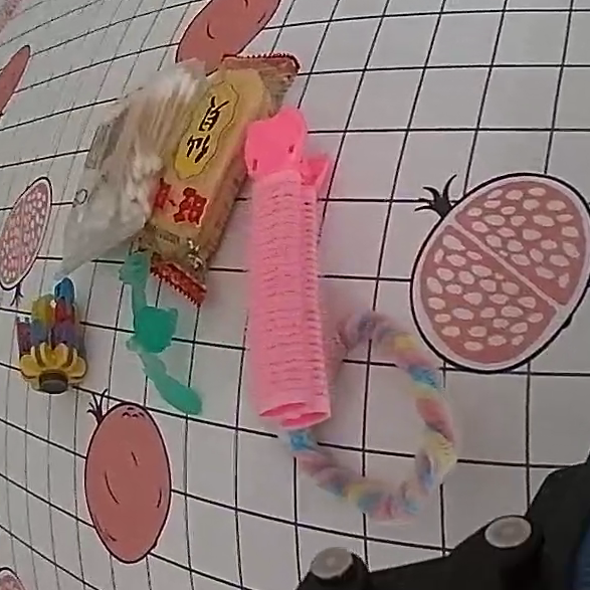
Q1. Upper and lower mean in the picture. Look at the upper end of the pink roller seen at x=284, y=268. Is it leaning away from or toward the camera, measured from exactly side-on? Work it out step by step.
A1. Ends: upper x=290, y=107; lower x=299, y=428
Axis, lower to upper (right, down, forward): (-0.05, -0.88, 0.48)
Result: away from the camera

